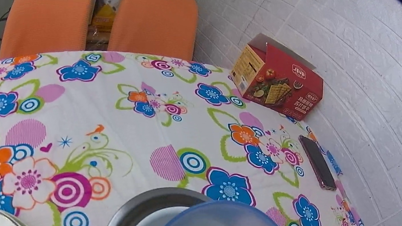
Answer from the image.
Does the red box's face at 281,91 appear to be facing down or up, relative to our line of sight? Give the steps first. Normal (right, down, forward): [0.15, 0.63, -0.76]
Result: Down.
